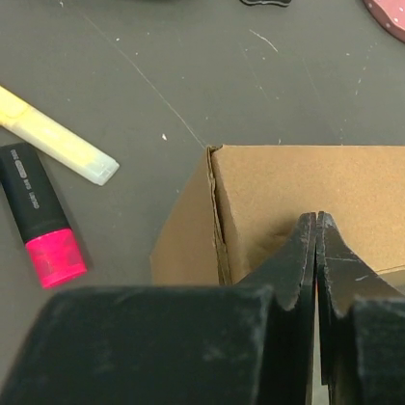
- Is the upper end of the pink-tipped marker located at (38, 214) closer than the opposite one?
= No.
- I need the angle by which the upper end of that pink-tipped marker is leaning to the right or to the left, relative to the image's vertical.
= To the left by 22 degrees.
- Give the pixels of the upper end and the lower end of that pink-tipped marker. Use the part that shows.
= (10, 145) and (65, 281)
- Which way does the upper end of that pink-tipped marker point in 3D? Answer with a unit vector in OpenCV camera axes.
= [-0.43, -0.86, 0.27]
